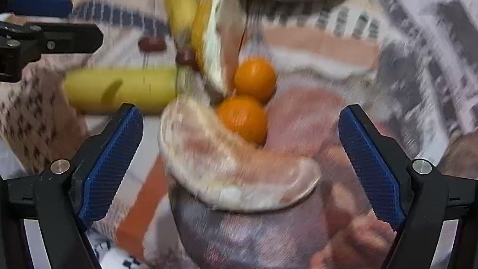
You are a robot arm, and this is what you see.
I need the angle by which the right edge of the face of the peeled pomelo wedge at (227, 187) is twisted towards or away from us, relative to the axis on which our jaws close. towards by 6°
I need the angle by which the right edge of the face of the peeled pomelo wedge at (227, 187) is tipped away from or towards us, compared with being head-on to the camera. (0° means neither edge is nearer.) towards by 8°
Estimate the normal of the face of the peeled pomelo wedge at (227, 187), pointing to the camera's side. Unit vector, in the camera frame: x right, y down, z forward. [-0.10, -0.22, -0.97]
